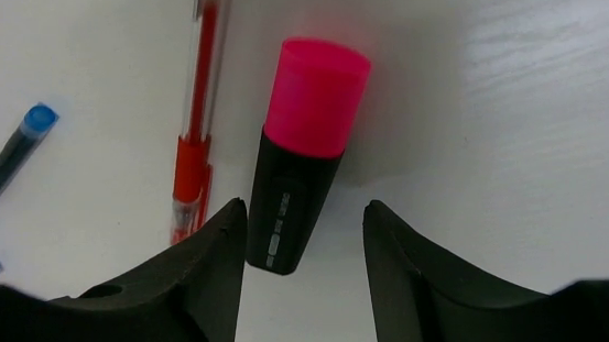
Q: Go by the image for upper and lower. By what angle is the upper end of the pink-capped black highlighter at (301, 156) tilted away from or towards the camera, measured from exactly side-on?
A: 41° towards
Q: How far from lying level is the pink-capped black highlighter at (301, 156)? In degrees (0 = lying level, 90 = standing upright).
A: 2°
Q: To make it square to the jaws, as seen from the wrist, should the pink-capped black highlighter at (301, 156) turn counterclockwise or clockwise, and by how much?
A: Turn it 13° counterclockwise
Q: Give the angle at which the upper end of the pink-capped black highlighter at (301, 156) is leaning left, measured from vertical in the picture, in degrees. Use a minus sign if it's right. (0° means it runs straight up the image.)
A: -15
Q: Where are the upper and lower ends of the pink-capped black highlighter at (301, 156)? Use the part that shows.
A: (331, 42) and (271, 271)
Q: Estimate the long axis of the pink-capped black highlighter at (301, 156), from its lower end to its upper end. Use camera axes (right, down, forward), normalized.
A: (0.20, -0.75, -0.63)
